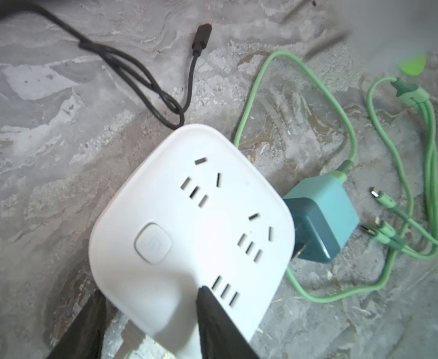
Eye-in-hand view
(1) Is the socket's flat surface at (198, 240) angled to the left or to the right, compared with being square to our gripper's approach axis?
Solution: to the right
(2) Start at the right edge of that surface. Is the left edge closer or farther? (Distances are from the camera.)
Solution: closer
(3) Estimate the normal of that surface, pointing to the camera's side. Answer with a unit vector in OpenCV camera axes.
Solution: x=0.55, y=-0.11, z=-0.83
